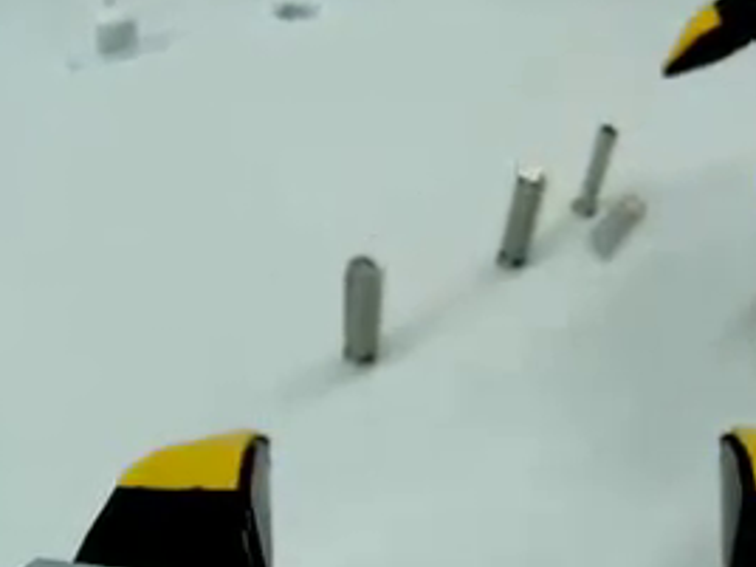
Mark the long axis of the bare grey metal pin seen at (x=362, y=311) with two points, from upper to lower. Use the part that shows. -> (x=365, y=258) and (x=361, y=365)
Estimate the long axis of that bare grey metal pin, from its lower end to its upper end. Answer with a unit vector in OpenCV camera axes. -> [0.05, -0.69, -0.72]
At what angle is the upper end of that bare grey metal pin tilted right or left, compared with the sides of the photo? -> 2° right
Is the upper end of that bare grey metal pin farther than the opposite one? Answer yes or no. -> no
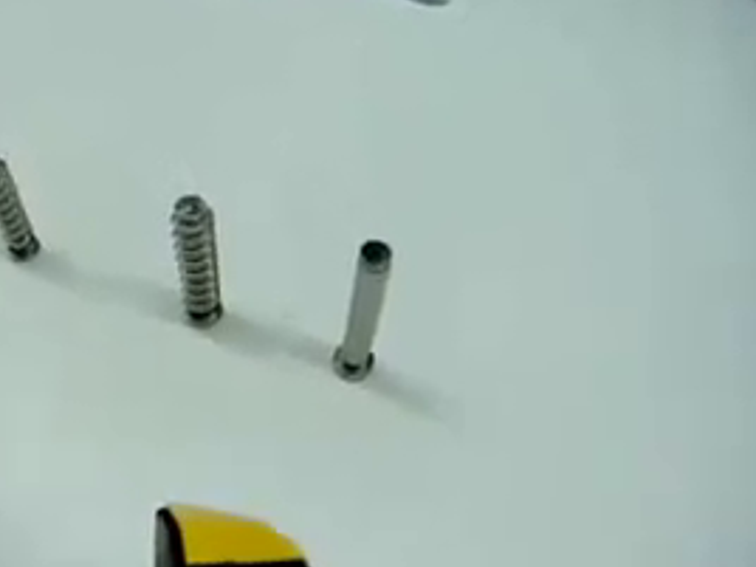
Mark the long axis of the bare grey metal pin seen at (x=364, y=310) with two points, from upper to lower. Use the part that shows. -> (x=378, y=240) and (x=347, y=379)
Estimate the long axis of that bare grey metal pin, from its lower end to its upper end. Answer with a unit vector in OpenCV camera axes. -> [0.15, -0.66, -0.74]
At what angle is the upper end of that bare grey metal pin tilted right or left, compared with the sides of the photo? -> 12° right
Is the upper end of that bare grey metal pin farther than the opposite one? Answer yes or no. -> no
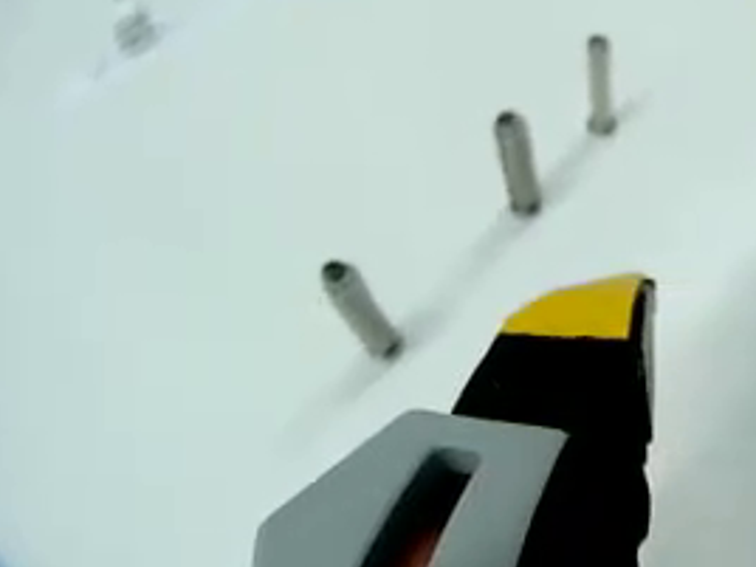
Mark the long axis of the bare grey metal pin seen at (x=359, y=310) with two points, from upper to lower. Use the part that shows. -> (x=328, y=262) and (x=393, y=356)
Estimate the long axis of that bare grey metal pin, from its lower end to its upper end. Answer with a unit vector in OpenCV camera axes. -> [-0.31, -0.55, -0.78]
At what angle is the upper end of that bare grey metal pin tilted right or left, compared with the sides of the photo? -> 35° left
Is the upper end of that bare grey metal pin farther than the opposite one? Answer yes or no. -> no
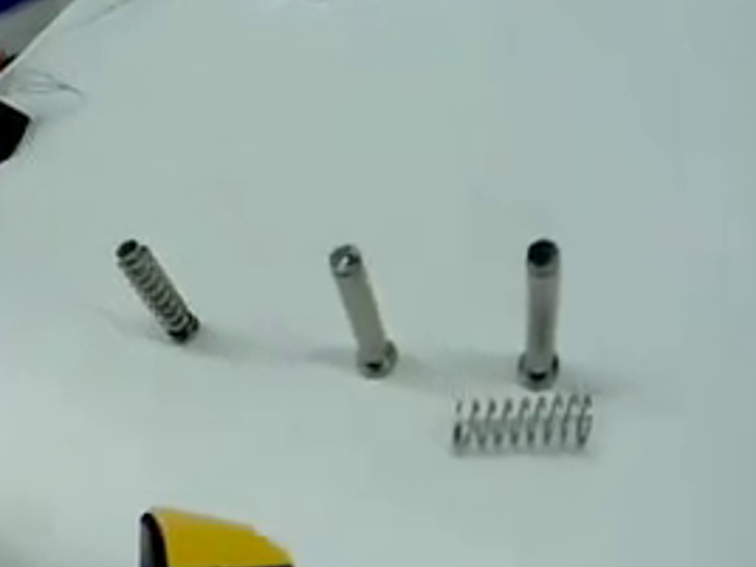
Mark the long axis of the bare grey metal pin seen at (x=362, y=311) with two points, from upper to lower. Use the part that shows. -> (x=339, y=246) and (x=383, y=376)
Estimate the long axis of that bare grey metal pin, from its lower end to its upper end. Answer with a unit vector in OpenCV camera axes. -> [-0.22, -0.64, -0.74]
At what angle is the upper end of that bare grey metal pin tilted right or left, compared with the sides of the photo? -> 19° left
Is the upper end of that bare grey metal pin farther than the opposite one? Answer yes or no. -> no
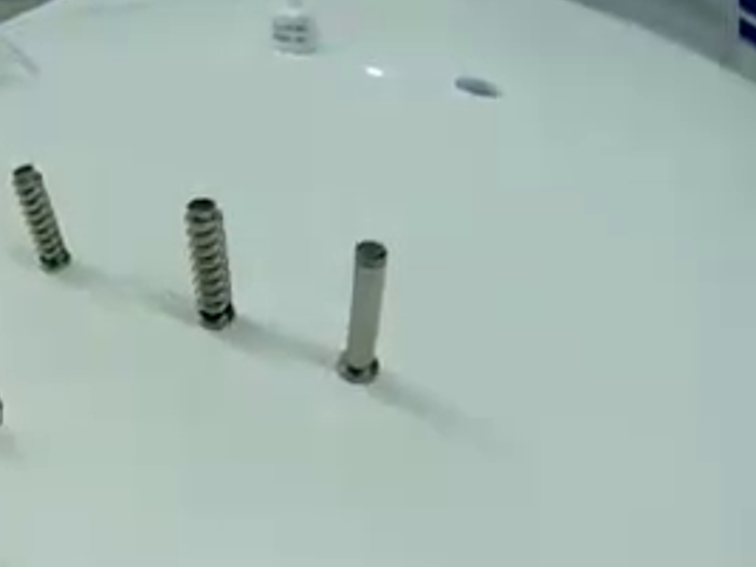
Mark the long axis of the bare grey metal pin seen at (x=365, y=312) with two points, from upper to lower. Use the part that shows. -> (x=373, y=241) and (x=355, y=383)
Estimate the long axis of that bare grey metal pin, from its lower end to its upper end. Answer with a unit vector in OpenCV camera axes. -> [0.11, -0.76, -0.64]
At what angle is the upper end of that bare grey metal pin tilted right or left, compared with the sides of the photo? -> 7° right
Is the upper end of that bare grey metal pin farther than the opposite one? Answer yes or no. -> no
